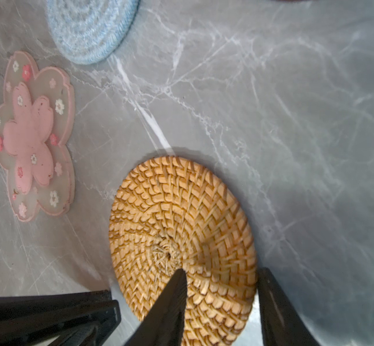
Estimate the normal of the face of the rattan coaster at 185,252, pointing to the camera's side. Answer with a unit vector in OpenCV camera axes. [-0.58, 0.05, -0.81]
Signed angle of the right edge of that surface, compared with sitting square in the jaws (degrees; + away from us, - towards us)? -25
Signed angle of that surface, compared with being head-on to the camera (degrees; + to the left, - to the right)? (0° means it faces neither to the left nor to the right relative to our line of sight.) 38
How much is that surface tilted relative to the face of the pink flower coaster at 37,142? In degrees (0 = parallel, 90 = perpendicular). 1 deg
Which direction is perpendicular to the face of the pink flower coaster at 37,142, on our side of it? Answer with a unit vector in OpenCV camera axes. [-0.58, 0.07, -0.81]
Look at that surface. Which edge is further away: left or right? the left edge
